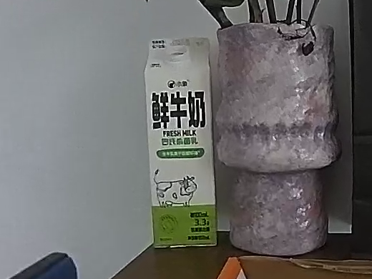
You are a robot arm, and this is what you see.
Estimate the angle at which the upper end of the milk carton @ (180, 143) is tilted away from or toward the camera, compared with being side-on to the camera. toward by 5 degrees
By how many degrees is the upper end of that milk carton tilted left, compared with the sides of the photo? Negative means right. 4
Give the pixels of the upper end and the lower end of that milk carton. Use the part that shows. (173, 39) and (189, 246)
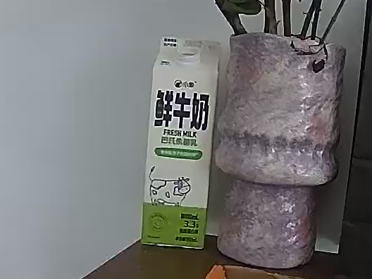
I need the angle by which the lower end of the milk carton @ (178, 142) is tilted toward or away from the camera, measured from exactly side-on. away by 5 degrees
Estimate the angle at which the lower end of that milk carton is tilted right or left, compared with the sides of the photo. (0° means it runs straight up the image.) left by 4 degrees
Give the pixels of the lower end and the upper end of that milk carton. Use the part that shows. (173, 246) and (186, 39)
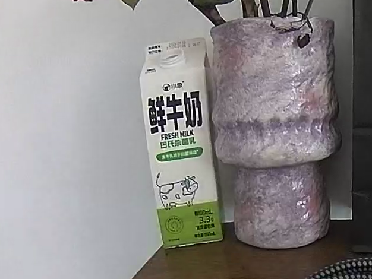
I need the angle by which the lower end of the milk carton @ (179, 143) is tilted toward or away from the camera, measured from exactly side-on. away by 8 degrees
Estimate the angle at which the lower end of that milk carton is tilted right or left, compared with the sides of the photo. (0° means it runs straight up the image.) right by 6 degrees
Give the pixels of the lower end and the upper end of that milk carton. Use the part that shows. (193, 244) and (171, 41)
